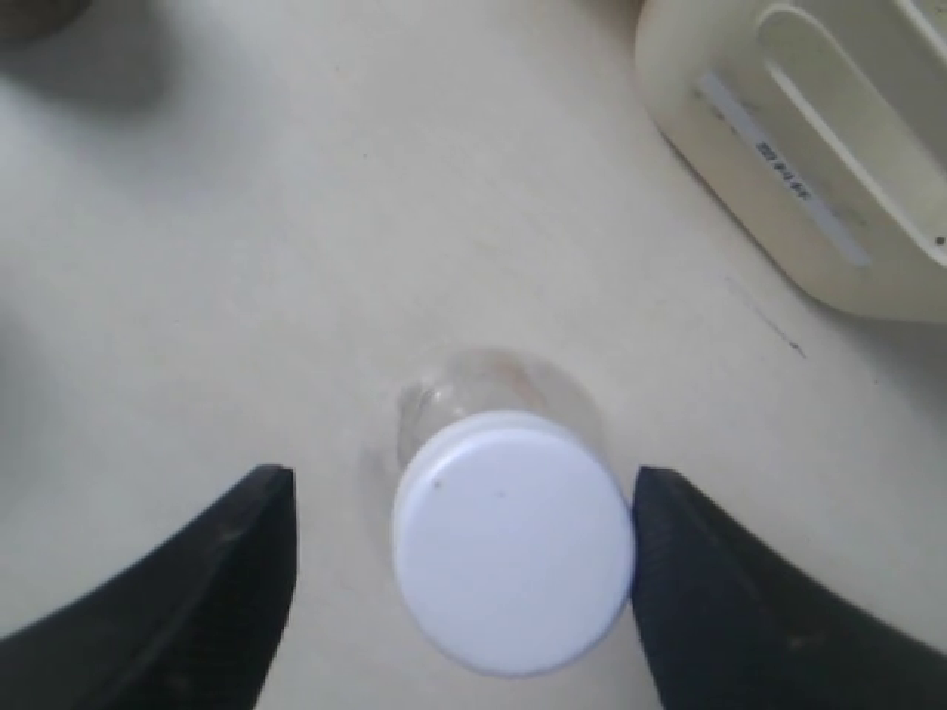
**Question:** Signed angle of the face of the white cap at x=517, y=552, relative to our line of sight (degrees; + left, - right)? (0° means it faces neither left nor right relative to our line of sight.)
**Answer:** -5

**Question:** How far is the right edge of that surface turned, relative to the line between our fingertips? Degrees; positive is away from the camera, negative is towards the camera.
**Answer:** 0

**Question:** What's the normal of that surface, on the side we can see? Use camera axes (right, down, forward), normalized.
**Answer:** [0.03, 0.00, -1.00]

